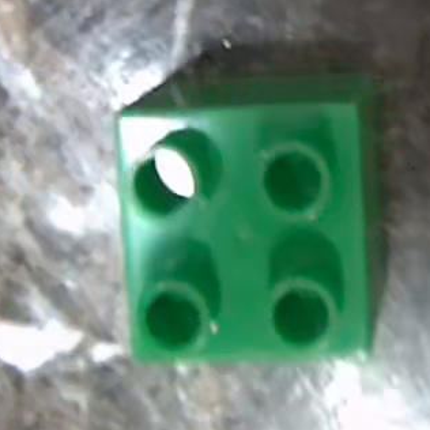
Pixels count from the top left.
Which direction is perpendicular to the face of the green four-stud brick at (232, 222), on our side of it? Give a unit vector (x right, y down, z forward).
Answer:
x=-0.20, y=0.22, z=-0.95
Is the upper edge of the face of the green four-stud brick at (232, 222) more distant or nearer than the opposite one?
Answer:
nearer
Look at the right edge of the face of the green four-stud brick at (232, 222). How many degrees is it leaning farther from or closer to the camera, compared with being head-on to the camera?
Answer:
closer by 11°
